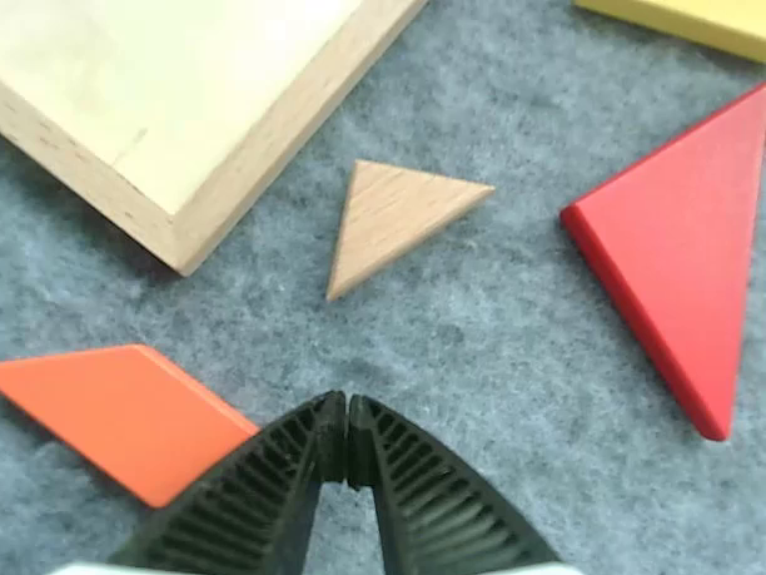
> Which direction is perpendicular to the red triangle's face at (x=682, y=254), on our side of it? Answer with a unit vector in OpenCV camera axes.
(0.15, -0.16, -0.98)
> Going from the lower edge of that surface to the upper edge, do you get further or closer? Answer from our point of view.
further
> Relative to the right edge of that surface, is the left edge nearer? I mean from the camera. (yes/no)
yes
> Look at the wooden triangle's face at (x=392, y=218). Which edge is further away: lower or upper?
the upper edge
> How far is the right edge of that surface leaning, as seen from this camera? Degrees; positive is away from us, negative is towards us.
6
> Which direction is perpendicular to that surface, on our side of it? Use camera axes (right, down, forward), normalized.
(0.09, -0.15, -0.98)
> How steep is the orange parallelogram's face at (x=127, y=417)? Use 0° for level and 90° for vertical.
1°
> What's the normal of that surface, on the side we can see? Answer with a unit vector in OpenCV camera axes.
(0.13, -0.15, -0.98)
